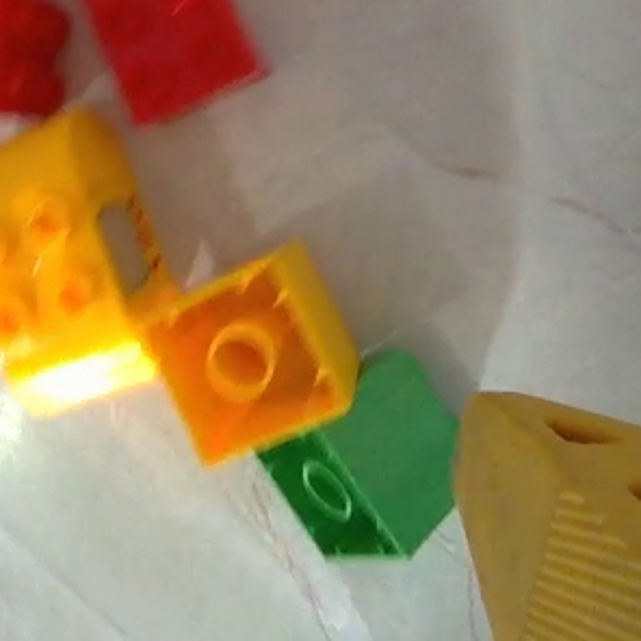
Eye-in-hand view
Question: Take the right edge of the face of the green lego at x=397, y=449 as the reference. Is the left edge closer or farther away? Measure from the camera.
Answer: Closer

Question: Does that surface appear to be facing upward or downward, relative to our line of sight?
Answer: Up

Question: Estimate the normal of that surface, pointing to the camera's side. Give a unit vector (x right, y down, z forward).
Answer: x=0.51, y=-0.28, z=-0.81

